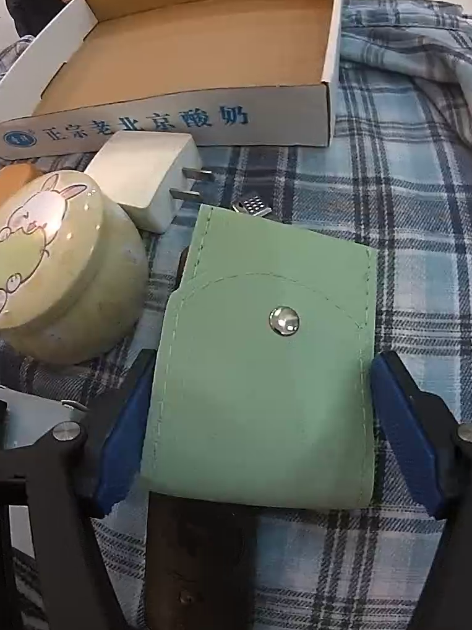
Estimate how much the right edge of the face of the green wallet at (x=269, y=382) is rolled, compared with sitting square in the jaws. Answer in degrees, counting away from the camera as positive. 3
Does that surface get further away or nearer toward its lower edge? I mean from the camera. nearer
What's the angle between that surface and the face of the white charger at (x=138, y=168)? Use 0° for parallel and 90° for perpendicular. 12 degrees
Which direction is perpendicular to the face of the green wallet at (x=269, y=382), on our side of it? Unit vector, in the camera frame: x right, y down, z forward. [-0.01, -0.37, -0.93]
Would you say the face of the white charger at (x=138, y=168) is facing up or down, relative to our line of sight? up
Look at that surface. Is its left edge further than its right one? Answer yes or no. yes
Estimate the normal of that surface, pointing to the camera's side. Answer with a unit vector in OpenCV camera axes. [-0.22, -0.36, -0.91]
